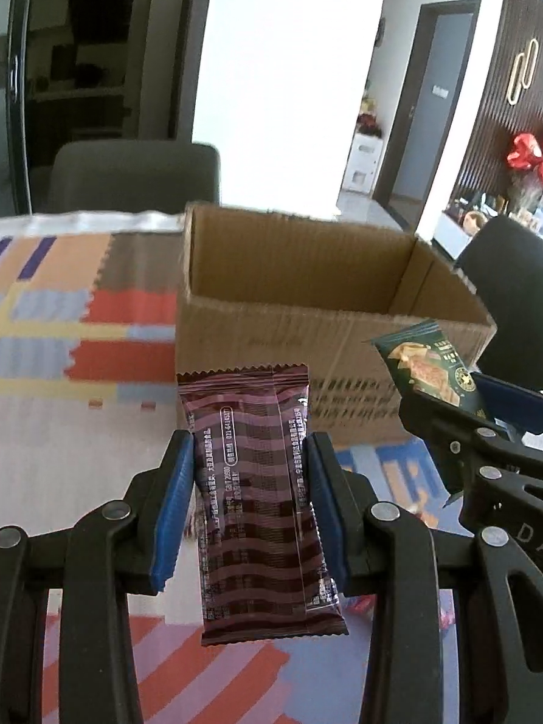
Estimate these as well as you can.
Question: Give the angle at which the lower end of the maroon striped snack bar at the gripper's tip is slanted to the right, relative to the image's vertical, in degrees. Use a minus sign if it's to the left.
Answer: 6

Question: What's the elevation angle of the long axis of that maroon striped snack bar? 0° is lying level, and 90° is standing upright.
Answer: 15°.

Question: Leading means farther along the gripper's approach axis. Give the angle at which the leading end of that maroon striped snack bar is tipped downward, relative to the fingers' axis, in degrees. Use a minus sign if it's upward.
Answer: -42

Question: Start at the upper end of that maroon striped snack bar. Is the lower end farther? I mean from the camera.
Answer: No.

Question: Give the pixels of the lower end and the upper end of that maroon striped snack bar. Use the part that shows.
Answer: (274,646) and (243,366)

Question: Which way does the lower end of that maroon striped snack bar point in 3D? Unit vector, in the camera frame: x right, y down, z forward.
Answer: [0.13, 0.86, -0.49]

